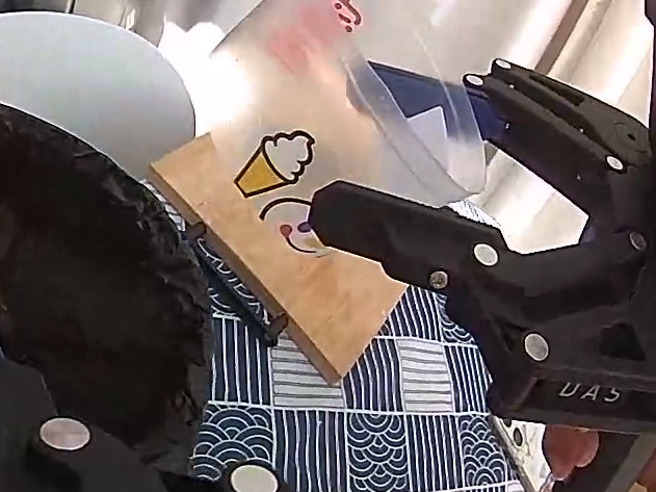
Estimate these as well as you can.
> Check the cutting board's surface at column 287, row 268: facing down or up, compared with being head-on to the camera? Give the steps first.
Normal (right, down, forward): (0.55, -0.57, -0.61)
Result: Up
